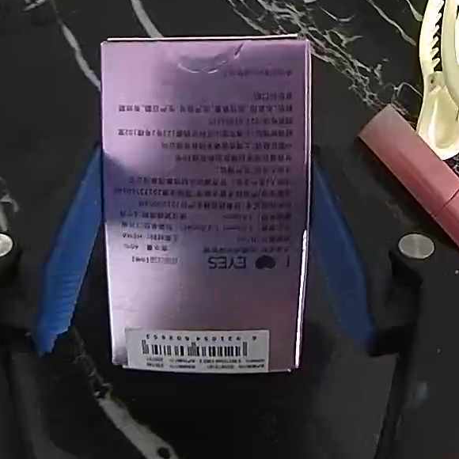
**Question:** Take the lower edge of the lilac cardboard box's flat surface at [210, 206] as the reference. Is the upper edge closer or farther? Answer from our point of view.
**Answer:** closer

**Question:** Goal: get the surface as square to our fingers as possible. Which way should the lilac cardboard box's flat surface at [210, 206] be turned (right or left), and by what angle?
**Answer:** turn it 3° right

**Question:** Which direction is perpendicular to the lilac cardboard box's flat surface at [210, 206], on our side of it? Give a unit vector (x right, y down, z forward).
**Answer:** [0.02, 0.31, -0.95]

